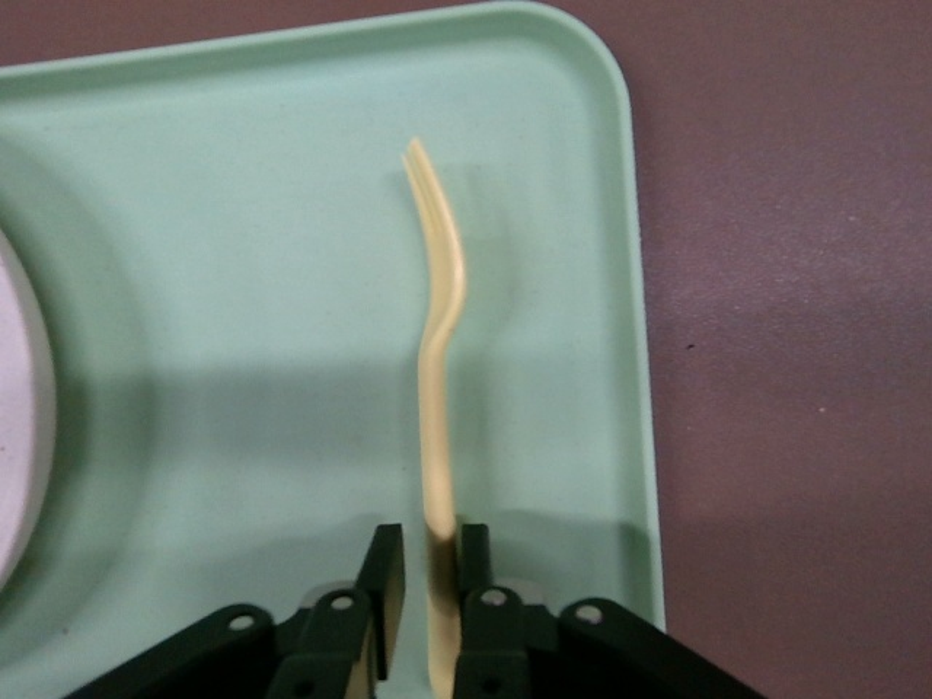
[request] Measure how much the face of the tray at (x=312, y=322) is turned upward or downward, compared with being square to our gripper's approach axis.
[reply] Up by 6°.
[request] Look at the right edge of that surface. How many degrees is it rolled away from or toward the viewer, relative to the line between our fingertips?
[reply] Toward by 7°.
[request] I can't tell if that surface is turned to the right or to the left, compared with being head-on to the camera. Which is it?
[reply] Left.
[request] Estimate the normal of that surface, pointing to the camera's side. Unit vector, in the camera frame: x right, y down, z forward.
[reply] x=-0.12, y=0.01, z=-0.99
